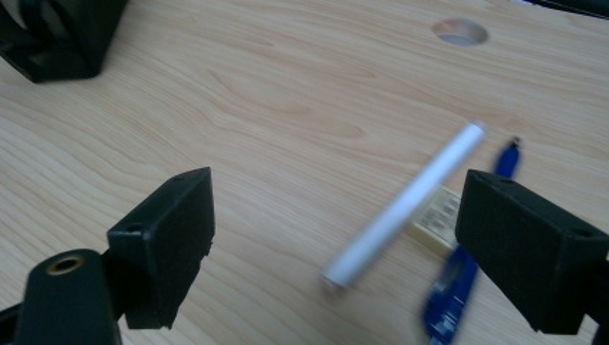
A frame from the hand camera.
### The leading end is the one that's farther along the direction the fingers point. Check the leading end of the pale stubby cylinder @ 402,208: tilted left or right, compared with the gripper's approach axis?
Right

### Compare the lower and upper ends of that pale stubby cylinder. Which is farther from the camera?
Upper

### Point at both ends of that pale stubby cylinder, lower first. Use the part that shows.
328,286 and 482,123

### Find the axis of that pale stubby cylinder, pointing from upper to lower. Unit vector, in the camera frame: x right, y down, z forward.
(-0.71, 0.57, -0.42)

